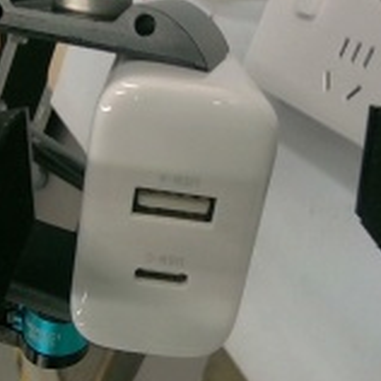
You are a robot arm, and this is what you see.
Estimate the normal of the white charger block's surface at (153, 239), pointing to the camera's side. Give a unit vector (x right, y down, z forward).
[-0.04, 0.38, -0.92]
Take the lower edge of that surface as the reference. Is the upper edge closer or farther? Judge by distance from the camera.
closer
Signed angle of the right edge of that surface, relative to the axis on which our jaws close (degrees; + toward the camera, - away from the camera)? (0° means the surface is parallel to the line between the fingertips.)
8
